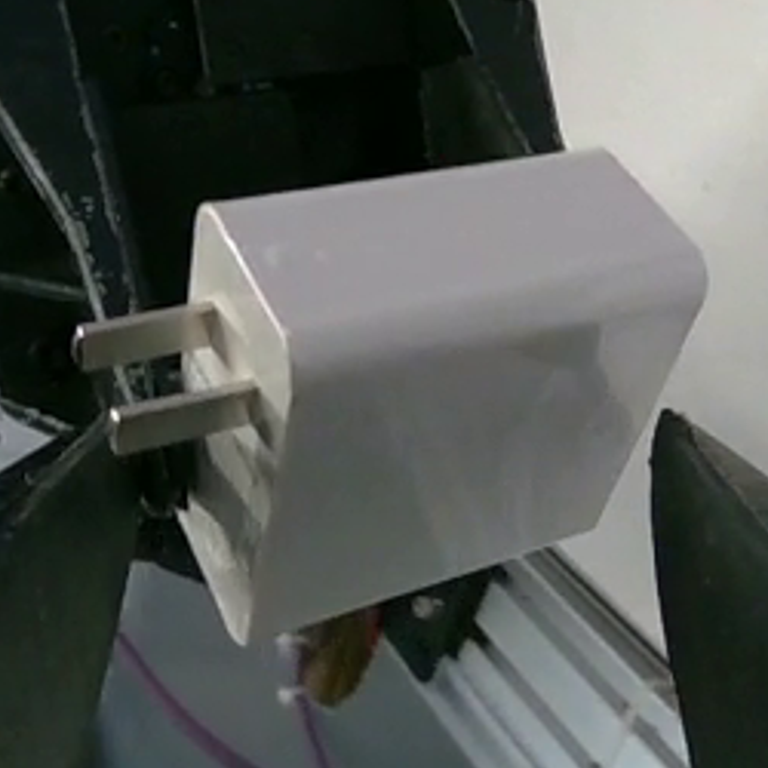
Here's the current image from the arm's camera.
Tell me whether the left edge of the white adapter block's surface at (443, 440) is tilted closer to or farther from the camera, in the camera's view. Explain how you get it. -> Normal (right, down, forward): [0.39, 0.71, -0.59]
Result: Closer to the camera.
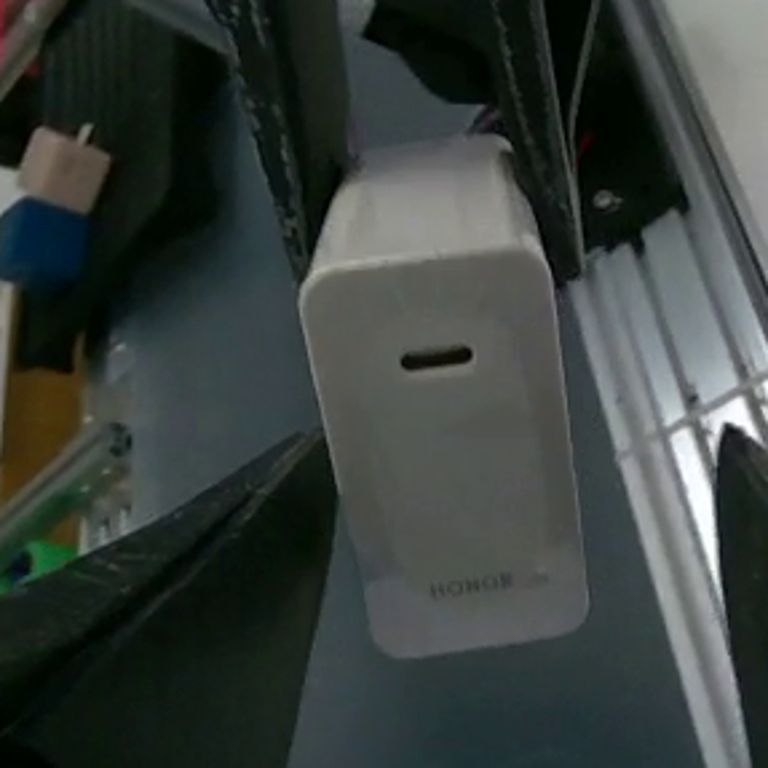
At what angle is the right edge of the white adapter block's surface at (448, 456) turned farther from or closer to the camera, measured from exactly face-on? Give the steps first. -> Normal (right, down, forward): [-0.13, 0.38, -0.91]
Result: Closer to the camera by 4°.
